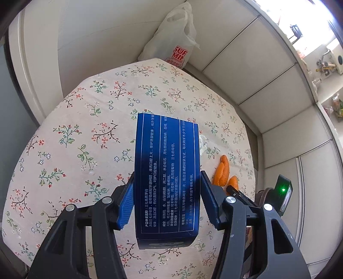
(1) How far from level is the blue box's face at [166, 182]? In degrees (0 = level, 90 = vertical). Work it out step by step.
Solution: Normal (right, down, forward): (0.24, -0.30, -0.92)
Up: (0.48, -0.38, -0.79)
Result: 16°
